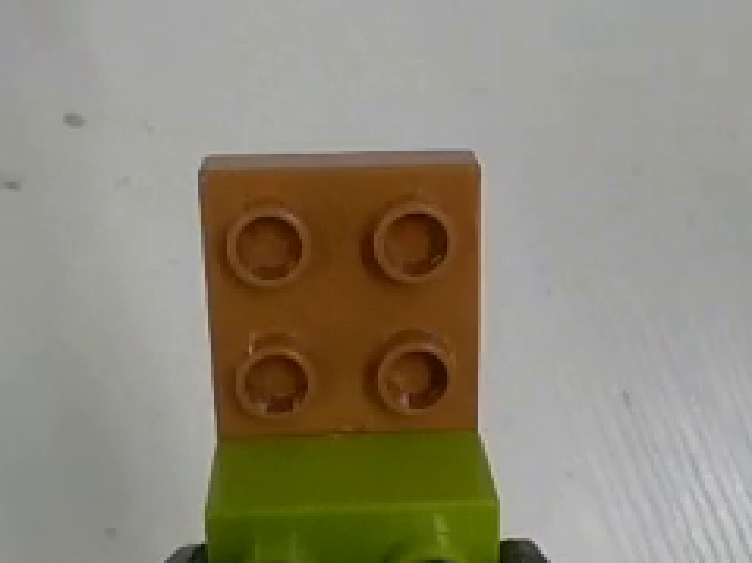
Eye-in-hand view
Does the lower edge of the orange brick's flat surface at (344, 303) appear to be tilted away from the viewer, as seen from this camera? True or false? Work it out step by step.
Normal (right, down, forward): (0.03, 0.20, -0.98)
Result: True.
